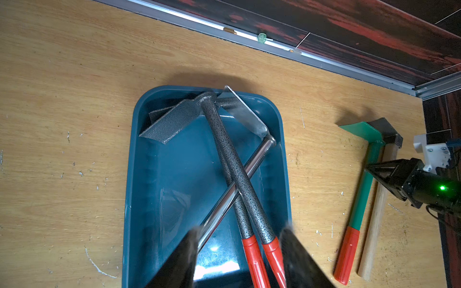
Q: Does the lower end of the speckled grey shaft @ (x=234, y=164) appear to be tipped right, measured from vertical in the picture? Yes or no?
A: yes
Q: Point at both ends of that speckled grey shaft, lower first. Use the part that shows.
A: (x=270, y=242) and (x=201, y=93)
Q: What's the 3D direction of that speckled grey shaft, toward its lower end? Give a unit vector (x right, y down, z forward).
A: (0.44, 0.88, -0.16)
